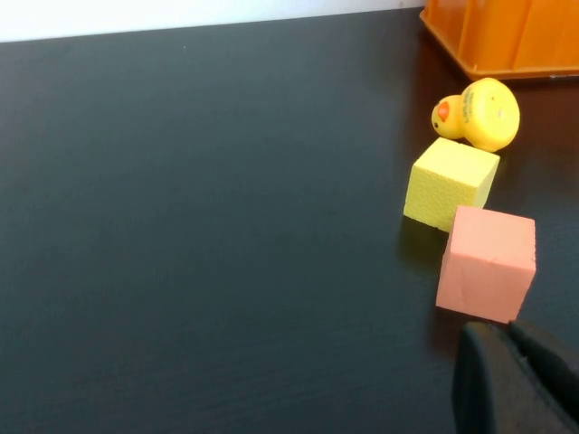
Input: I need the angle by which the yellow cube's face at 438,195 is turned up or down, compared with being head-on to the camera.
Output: down by 30 degrees
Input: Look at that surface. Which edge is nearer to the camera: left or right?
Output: right
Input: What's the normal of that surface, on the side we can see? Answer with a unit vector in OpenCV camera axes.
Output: [-0.58, 0.49, -0.65]
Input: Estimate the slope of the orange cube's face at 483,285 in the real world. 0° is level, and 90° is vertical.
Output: 85 degrees
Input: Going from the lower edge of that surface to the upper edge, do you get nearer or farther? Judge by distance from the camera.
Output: nearer
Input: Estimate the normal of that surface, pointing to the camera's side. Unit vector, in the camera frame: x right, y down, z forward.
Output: [-0.37, 0.54, -0.76]
